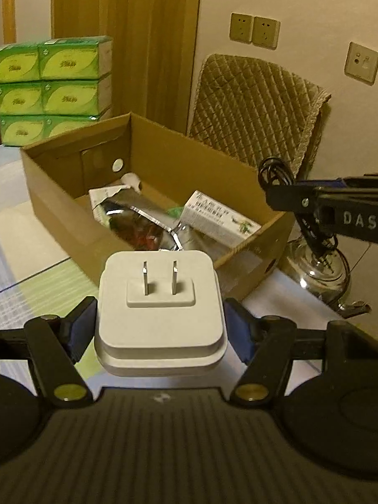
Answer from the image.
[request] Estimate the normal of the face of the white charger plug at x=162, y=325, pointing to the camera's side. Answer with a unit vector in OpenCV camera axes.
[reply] [0.07, -0.65, -0.76]
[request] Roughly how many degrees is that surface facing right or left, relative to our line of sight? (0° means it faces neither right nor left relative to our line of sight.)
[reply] 0 deg
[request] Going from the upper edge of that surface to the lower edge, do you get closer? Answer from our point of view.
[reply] Yes
